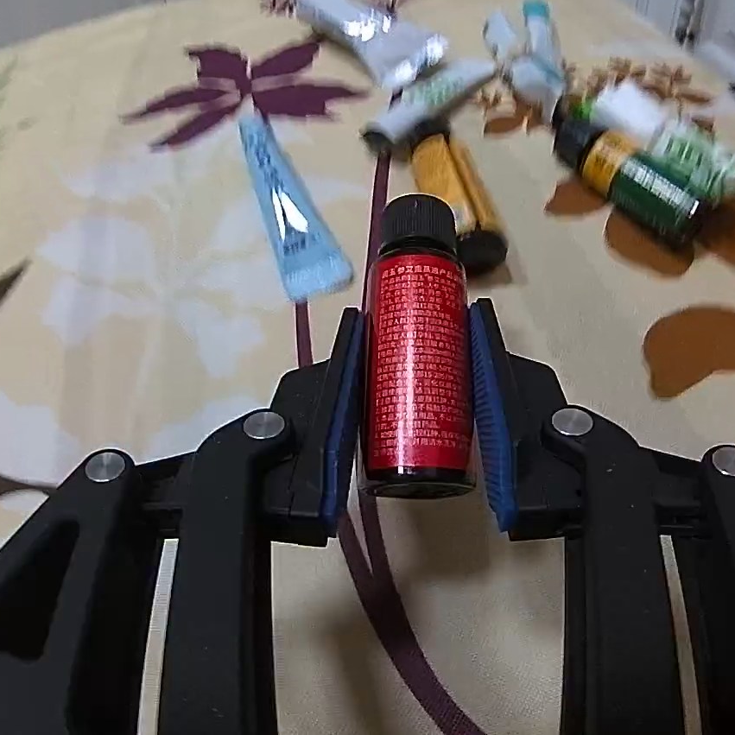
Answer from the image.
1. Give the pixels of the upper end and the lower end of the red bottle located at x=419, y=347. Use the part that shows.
x=422, y=194 and x=416, y=498
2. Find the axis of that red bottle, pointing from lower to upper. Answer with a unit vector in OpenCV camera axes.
[0.07, -0.91, 0.41]
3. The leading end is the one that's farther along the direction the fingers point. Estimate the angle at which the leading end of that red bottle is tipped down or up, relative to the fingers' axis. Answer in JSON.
{"direction": "up", "degrees": 31}
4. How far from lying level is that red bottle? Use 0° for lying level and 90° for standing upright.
4 deg
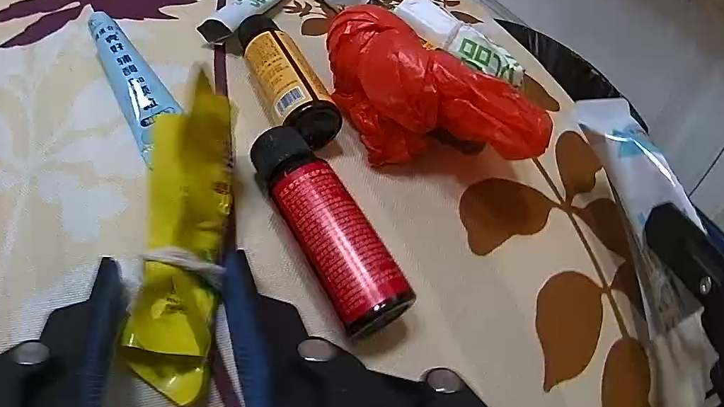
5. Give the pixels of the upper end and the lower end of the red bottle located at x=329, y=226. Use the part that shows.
x=267, y=130 and x=386, y=324
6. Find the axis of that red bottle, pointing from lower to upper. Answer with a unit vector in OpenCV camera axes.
[-0.54, -0.75, 0.39]
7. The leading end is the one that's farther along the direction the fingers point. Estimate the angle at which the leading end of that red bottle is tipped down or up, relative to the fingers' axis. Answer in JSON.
{"direction": "up", "degrees": 32}
